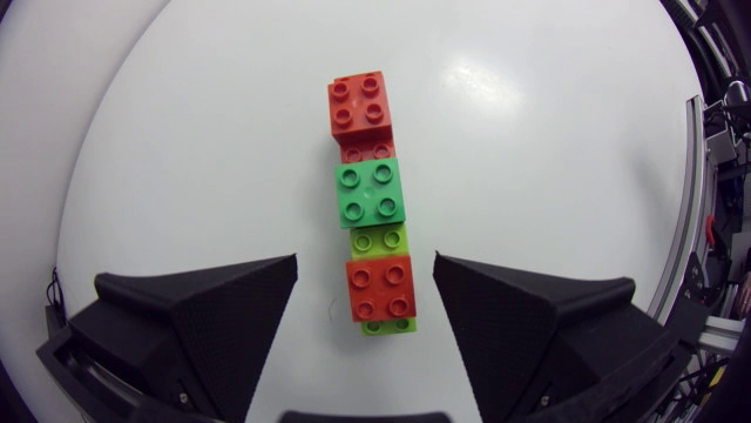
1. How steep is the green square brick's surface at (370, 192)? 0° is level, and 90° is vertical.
4 degrees
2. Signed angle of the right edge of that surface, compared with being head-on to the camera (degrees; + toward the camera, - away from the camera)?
6
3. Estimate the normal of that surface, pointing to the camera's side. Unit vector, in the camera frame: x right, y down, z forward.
(-0.08, 0.01, -1.00)
